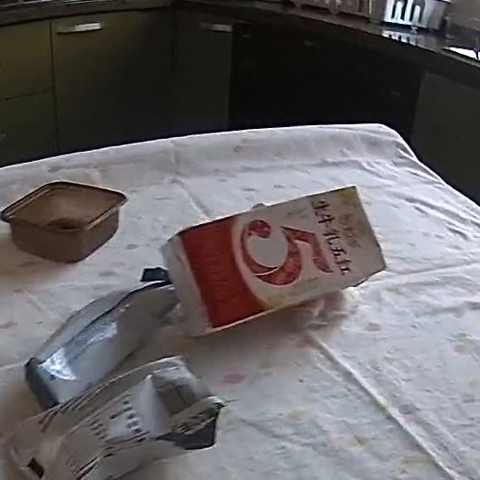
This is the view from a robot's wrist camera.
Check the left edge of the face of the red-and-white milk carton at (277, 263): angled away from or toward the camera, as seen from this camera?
Toward

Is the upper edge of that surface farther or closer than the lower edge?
Farther

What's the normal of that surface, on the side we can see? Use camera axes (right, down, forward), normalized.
x=0.39, y=-0.29, z=-0.87

